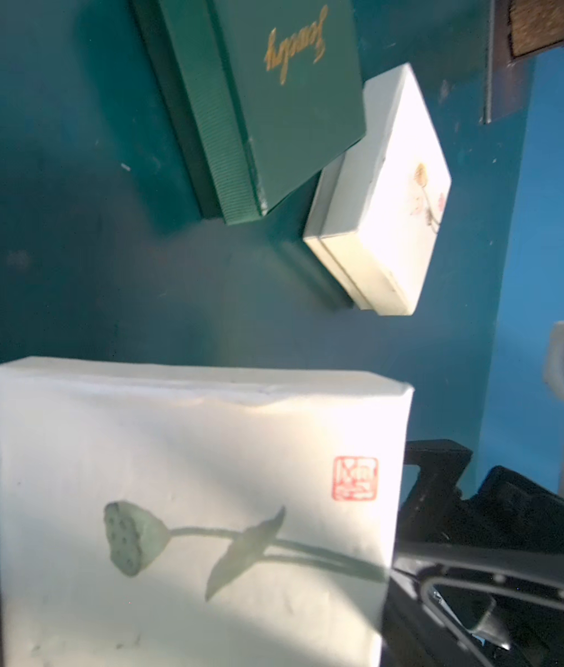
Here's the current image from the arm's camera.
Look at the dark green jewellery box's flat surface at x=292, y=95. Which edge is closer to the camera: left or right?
The left edge

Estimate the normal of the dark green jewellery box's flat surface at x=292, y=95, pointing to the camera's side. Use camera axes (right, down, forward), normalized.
[0.81, 0.12, -0.58]

